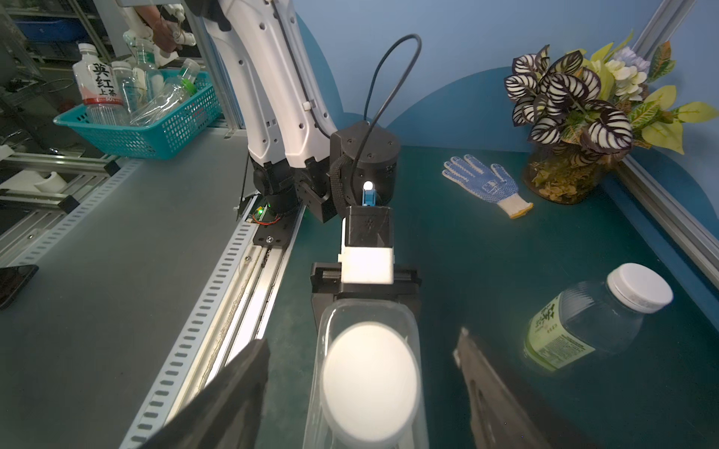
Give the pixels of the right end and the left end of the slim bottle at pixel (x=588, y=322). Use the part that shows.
(x=663, y=279) and (x=526, y=358)
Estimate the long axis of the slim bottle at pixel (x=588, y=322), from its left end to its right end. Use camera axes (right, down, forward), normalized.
[0.16, -0.67, -0.73]
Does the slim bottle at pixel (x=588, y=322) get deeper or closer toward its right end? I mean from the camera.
closer
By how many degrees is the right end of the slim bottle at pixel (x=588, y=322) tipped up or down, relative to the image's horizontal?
up by 30 degrees
